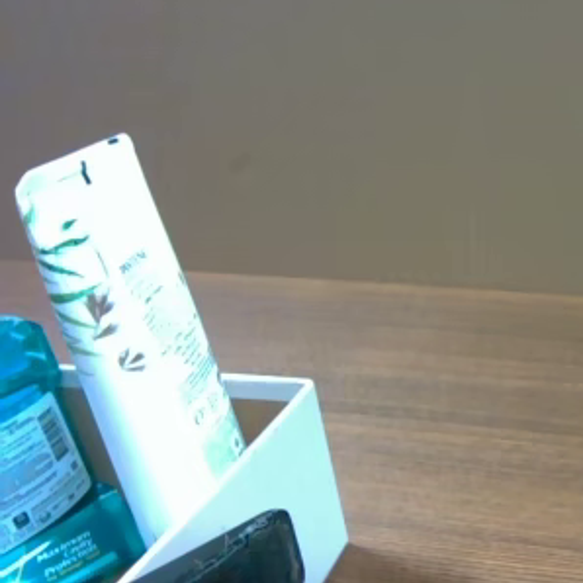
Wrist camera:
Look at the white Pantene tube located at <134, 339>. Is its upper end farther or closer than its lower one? Closer
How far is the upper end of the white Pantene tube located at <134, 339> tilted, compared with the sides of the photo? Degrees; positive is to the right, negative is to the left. -18
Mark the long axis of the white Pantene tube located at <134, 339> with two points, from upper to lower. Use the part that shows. <68, 138> and <196, 525>
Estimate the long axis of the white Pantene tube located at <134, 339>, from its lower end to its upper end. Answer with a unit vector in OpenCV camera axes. (-0.19, -0.95, -0.26)
